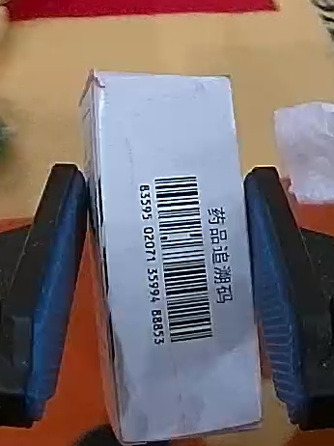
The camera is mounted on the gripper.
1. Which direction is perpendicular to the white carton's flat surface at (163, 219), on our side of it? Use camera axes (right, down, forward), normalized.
x=0.24, y=-0.05, z=-0.97
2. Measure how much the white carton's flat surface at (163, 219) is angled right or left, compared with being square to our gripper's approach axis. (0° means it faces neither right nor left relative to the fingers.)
16° right
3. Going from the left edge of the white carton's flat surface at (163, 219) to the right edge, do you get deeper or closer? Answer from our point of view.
deeper
